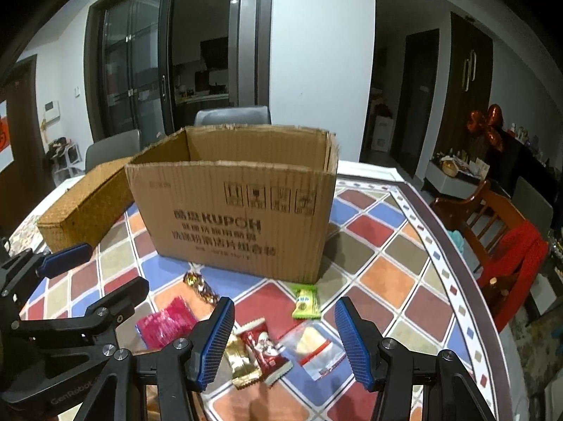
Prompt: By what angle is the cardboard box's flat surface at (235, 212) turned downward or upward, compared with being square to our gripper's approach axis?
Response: Downward by 29°.

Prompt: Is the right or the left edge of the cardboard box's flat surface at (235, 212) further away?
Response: The left edge.

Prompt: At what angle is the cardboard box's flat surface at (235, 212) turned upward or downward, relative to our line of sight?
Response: Downward by 39°.

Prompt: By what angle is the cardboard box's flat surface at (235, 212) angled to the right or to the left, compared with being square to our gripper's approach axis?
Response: To the left by 12°.

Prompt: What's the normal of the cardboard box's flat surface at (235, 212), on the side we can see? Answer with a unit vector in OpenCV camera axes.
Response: [-0.20, 0.57, -0.79]

